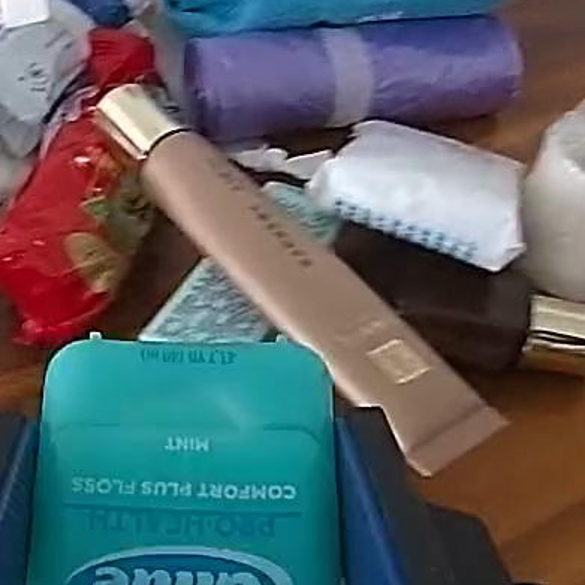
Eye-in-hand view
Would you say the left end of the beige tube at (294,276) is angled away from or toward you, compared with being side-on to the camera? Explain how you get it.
Ends: left (111,96); right (475,457)
Axis, right to left (right, down, forward): x=-0.64, y=-0.65, z=0.40
Result: away from me
